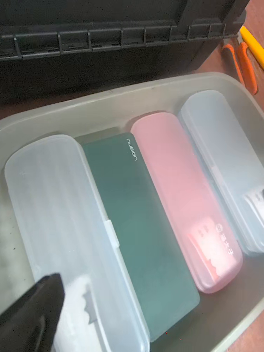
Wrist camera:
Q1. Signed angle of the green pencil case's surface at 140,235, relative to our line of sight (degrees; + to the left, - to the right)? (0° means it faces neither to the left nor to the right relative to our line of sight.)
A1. -20

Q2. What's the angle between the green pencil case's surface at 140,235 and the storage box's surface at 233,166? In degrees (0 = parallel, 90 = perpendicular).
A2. 8°

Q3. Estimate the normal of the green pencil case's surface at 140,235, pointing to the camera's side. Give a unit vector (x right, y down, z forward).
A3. x=0.31, y=-0.31, z=-0.90

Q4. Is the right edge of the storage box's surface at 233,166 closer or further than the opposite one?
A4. further

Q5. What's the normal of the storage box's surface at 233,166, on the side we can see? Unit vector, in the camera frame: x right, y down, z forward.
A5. x=0.20, y=-0.27, z=-0.94

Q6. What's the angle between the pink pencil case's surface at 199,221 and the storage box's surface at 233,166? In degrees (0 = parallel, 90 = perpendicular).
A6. 1°

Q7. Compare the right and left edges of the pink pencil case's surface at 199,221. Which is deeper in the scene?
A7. right

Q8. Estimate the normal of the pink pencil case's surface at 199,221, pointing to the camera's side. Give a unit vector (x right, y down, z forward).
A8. x=0.20, y=-0.29, z=-0.94

